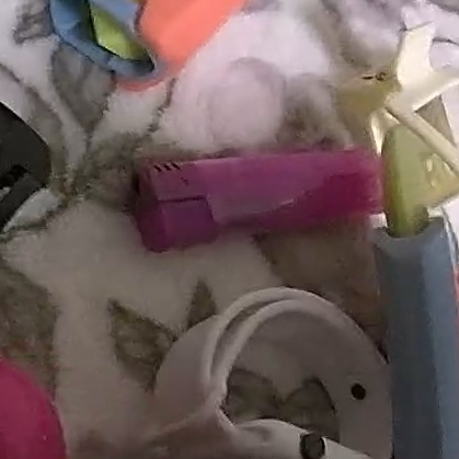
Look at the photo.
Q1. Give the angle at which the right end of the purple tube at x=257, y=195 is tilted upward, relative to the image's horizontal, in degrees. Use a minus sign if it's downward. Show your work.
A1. Ends: right x=382, y=182; left x=132, y=212
Result: 7

